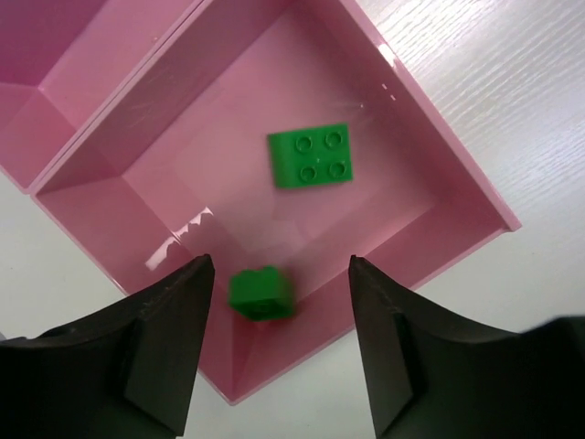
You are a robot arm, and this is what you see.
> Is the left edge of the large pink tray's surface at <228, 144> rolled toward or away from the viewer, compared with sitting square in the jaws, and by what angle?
8 degrees away
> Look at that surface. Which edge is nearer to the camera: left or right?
Right
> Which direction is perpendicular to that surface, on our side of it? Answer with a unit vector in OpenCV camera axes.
(-0.15, 0.27, -0.95)
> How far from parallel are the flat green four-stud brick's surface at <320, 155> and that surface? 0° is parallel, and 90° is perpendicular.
5 degrees
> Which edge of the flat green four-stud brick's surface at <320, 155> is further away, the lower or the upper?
Lower
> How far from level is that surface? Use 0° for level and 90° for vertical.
5 degrees
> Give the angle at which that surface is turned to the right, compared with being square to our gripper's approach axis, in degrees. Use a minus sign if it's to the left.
-9
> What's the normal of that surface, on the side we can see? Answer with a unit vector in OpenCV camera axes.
(-0.15, 0.36, -0.92)
